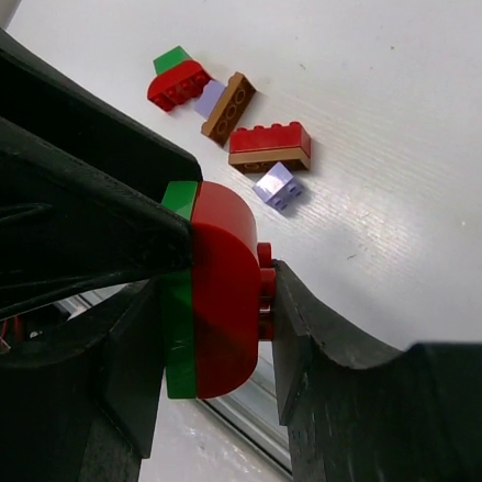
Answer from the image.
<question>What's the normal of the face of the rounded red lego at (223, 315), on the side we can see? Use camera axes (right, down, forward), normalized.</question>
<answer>[0.05, 0.45, -0.89]</answer>
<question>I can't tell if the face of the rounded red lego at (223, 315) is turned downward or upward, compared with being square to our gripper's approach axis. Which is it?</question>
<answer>upward</answer>
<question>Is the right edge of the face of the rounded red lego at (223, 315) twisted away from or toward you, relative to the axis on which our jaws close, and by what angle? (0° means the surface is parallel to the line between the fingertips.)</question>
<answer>away from me by 3°</answer>
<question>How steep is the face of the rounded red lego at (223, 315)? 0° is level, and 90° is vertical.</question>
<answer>43°</answer>
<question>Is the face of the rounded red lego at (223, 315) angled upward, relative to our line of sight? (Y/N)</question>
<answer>N</answer>
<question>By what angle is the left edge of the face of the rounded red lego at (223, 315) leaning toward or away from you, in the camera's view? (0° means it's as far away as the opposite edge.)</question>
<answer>toward me by 1°</answer>
